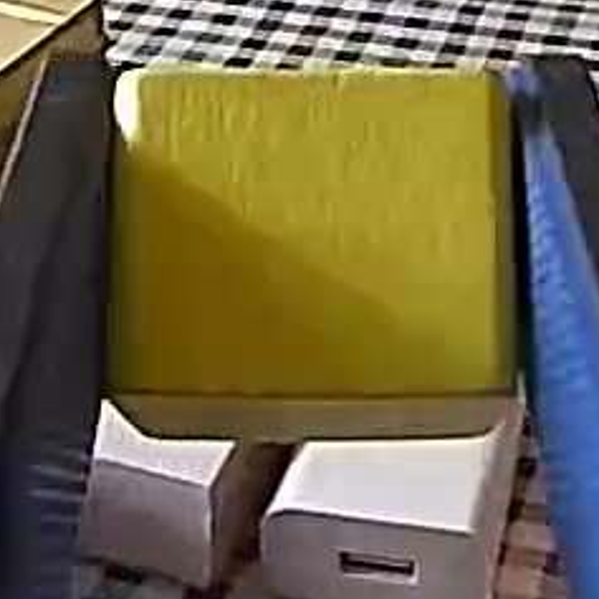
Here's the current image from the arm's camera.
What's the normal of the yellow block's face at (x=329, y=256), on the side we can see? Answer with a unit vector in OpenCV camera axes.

x=-0.03, y=-0.12, z=-0.99

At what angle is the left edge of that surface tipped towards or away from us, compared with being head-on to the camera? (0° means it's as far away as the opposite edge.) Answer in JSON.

{"direction": "away", "degrees": 1}

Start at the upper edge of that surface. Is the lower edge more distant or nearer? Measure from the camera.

Nearer

